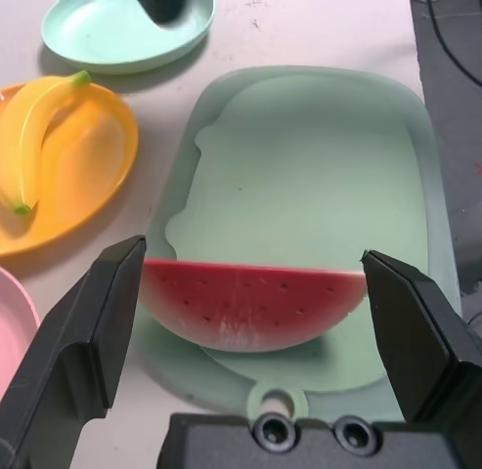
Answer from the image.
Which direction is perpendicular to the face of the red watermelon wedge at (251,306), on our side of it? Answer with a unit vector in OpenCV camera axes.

x=-0.04, y=0.56, z=-0.83

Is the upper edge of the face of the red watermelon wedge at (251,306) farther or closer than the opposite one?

closer

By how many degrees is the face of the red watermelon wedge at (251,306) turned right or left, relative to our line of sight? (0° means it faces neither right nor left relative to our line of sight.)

1 deg left

